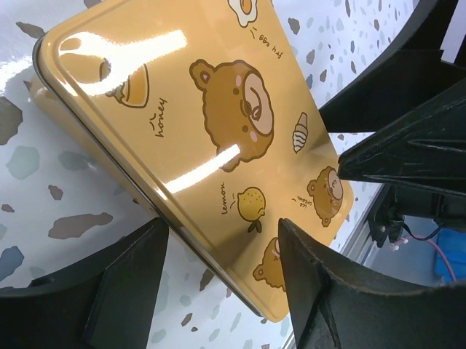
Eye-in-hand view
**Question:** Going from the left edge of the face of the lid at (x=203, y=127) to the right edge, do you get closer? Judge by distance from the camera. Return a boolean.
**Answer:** false

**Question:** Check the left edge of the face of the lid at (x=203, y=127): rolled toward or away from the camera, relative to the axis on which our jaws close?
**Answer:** toward the camera

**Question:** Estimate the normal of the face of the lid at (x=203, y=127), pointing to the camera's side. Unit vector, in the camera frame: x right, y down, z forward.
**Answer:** x=0.62, y=0.06, z=-0.78

